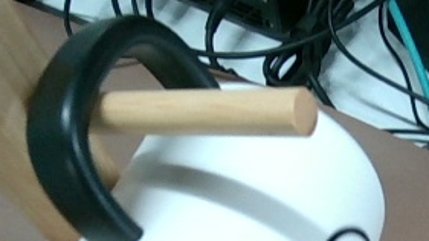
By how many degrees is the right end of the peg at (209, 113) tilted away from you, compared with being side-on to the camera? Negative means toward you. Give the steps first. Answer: Ends: right (319, 112); left (89, 114)
Axis, left to right (right, down, forward): (0.75, -0.04, -0.66)
Result: -43
